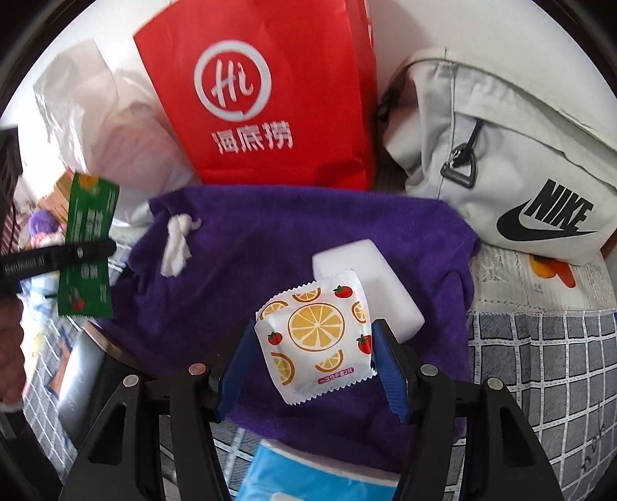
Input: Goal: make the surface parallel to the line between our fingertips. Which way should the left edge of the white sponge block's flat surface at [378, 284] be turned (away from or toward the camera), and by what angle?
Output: Turn it toward the camera by 4°
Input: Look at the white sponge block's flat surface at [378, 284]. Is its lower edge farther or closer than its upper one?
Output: Closer
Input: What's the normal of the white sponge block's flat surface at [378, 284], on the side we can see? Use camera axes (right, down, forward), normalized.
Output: (-0.08, -0.67, -0.74)
